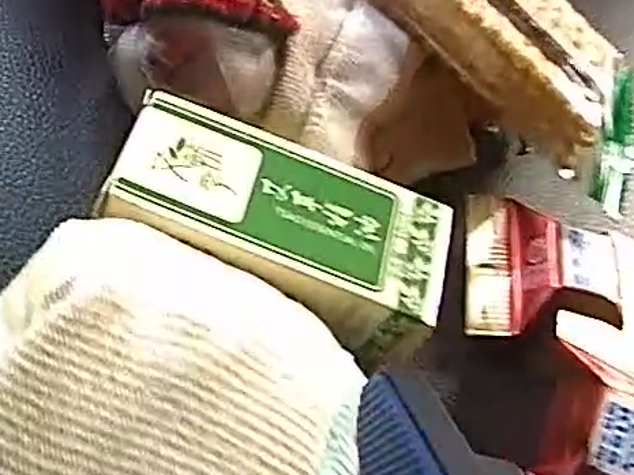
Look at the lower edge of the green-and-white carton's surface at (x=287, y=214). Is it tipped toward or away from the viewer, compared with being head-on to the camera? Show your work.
Normal (right, down, forward): (0.35, -0.47, -0.81)
Result: Toward

